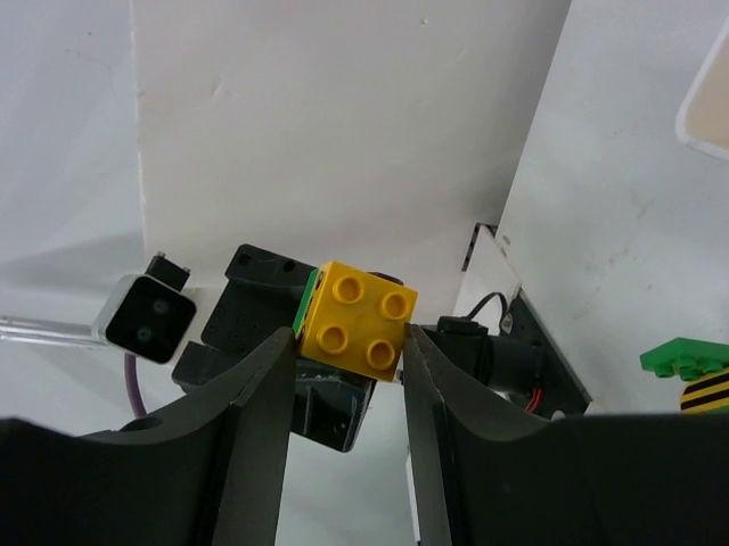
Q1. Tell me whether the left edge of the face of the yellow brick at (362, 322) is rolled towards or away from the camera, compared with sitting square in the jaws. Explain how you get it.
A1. Normal (right, down, forward): x=0.13, y=-0.07, z=-0.99
Line between the fingertips: x=1.00, y=-0.01, z=-0.01
Result: Towards.

